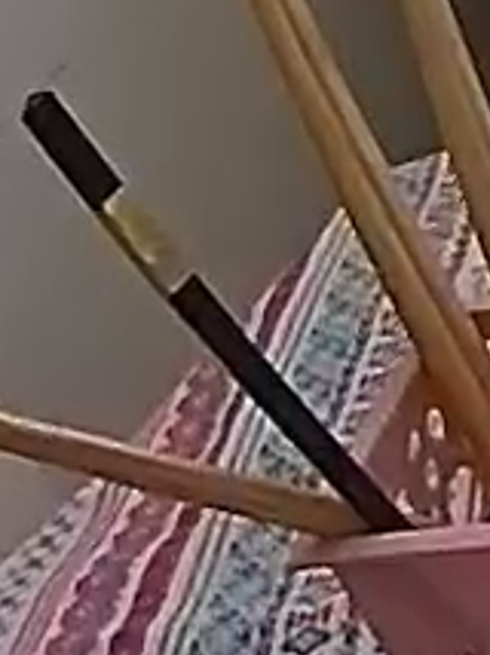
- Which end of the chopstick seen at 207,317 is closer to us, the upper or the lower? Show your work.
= Ends: lower 396,531; upper 30,94
Axis, upper to lower (right, down, forward): x=0.66, y=0.71, z=0.23
Result: upper
